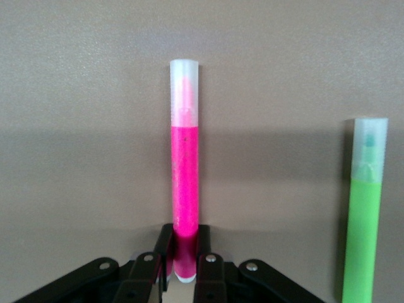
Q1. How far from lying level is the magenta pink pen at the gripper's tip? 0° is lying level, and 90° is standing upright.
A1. 1 deg

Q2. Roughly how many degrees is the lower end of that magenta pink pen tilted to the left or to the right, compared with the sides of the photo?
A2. 1 deg to the right

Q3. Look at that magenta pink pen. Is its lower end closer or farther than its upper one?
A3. farther

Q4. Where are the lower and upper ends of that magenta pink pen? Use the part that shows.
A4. [186, 282] and [183, 59]

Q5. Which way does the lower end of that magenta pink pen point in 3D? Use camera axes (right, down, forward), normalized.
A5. x=0.00, y=0.99, z=0.16

